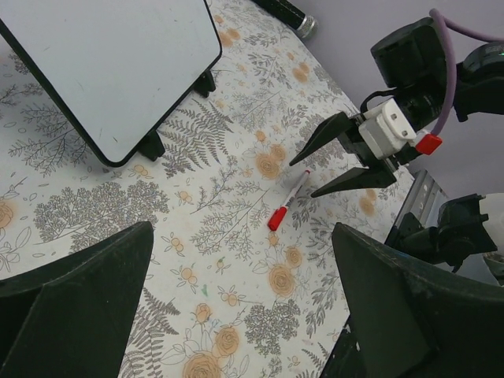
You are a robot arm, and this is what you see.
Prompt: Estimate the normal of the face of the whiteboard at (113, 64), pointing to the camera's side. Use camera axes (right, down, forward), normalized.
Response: x=0.90, y=0.02, z=-0.44

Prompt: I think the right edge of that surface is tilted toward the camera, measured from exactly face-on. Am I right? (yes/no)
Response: no

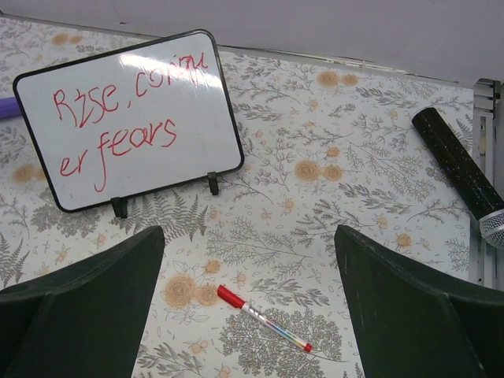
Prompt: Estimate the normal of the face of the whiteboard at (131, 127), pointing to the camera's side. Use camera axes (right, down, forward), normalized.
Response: x=0.05, y=0.18, z=-0.98

